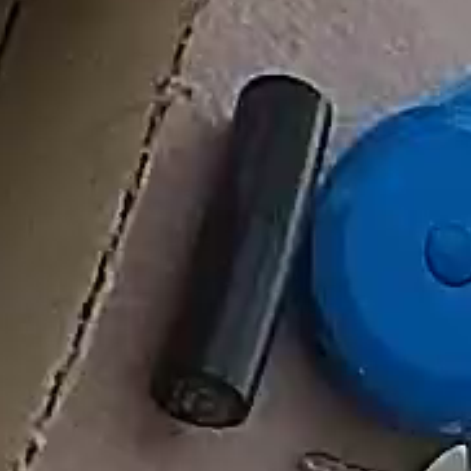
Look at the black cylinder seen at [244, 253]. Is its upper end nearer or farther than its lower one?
Farther
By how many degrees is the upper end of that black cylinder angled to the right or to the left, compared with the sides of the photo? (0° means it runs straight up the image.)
17 deg to the right
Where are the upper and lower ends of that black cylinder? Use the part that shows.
[294, 76] and [186, 426]
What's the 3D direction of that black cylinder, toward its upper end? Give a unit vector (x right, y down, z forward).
(0.26, -0.82, 0.50)
